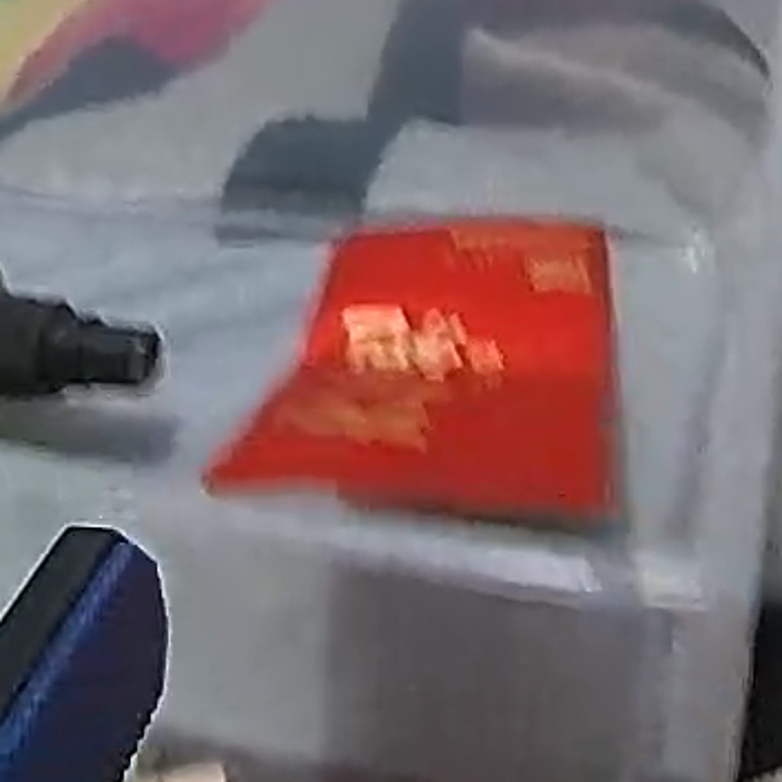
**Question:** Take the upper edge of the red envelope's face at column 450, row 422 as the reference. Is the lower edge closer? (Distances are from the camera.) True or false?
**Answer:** True.

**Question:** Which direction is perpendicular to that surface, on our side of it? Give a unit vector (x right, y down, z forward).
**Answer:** [-0.03, -0.94, -0.33]

